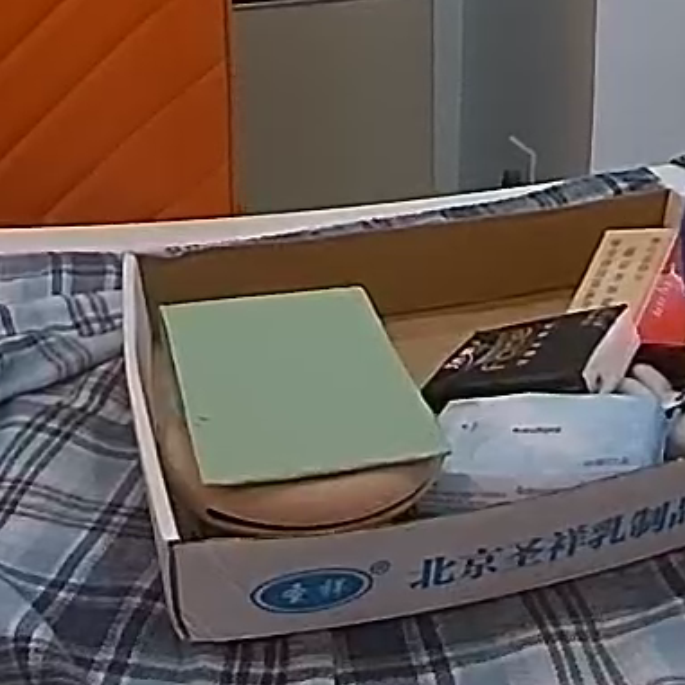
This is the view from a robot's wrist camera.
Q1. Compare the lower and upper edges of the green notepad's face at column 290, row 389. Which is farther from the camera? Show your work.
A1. Normal (right, down, forward): [0.04, -0.80, -0.60]
Result: upper

